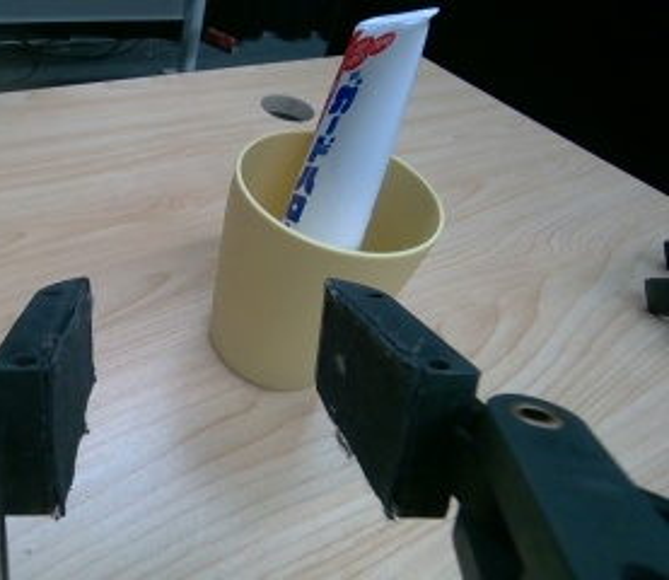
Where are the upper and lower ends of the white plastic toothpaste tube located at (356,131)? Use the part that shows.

(399,2) and (320,242)

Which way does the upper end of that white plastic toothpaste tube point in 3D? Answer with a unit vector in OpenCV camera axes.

x=0.31, y=-0.91, z=-0.26

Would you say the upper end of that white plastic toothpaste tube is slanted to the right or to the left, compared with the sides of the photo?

right

